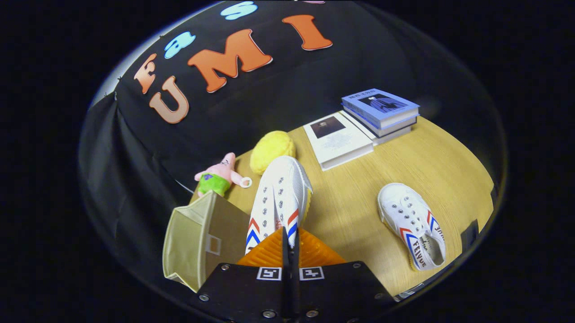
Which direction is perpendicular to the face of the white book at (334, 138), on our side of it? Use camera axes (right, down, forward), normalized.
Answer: x=-0.46, y=-0.69, z=-0.56
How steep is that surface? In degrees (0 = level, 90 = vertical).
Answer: 1°
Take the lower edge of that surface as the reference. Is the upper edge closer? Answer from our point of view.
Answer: no
